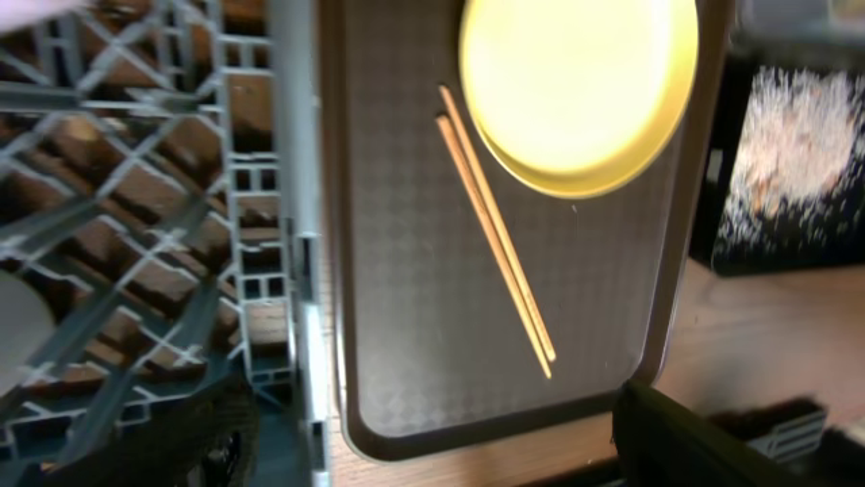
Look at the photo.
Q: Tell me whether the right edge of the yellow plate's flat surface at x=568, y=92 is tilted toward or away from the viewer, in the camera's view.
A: away
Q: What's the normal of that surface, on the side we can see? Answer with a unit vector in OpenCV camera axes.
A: (0.33, 0.30, -0.89)
